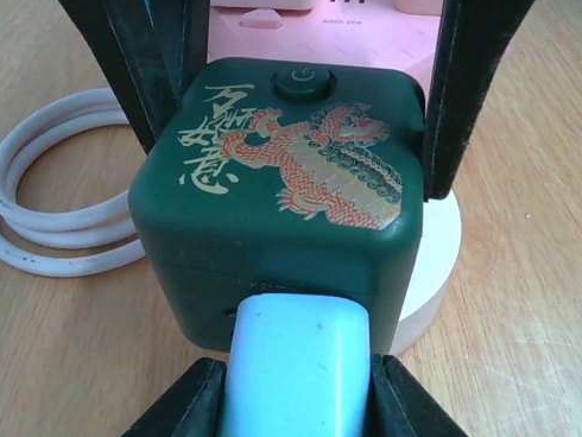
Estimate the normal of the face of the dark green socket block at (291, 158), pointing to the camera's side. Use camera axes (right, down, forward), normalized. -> [-0.04, -0.64, -0.77]
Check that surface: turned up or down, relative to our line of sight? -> Up
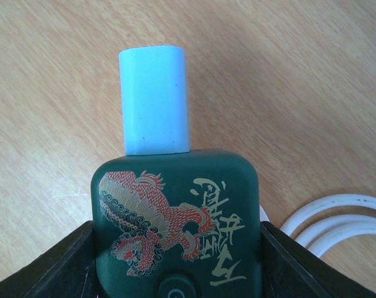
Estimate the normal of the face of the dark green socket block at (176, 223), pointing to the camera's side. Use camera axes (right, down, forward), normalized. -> [-0.02, 0.02, -1.00]
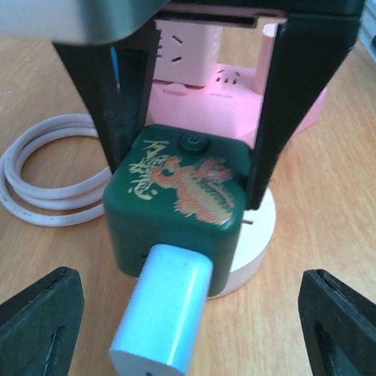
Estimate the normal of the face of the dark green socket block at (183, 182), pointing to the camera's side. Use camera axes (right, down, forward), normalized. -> [0.03, -0.66, -0.75]
